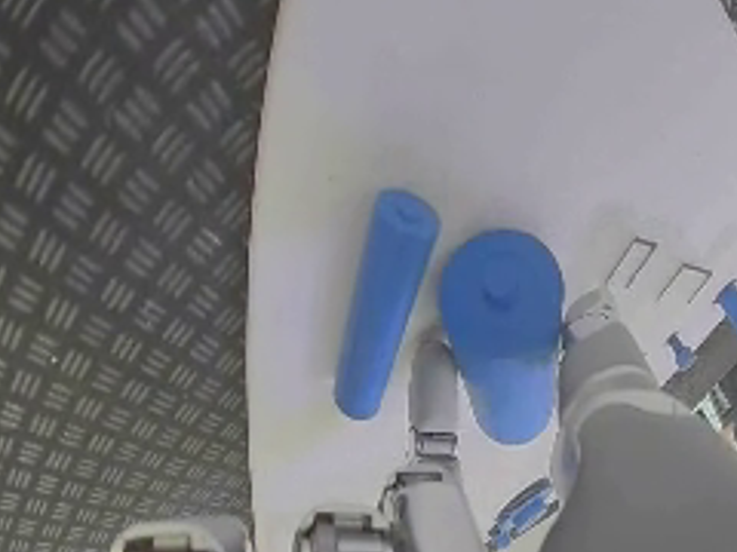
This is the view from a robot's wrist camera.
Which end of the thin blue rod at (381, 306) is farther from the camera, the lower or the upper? Lower
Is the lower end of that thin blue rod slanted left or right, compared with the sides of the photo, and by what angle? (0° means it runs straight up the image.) 16 deg left
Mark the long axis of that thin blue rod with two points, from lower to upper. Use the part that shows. (351, 417) and (416, 195)
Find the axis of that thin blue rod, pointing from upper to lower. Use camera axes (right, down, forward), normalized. (-0.25, 0.79, 0.56)
